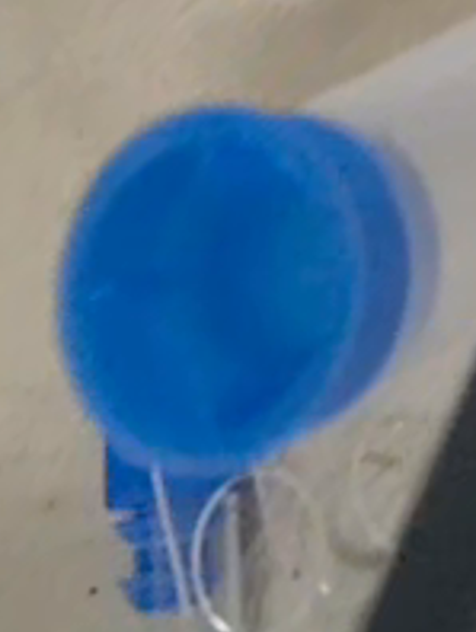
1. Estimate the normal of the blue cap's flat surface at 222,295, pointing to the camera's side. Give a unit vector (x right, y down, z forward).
[-0.32, 0.00, -0.95]
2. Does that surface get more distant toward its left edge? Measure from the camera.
yes
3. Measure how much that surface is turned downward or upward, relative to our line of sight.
1 degree upward
